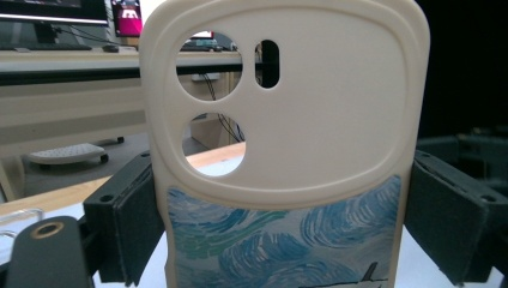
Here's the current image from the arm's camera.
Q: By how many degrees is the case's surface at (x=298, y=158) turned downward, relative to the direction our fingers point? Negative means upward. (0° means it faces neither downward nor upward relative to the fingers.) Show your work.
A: Normal (right, down, forward): x=0.04, y=0.21, z=-0.98
Fingers: x=0.00, y=-0.30, z=0.95
Result: -6
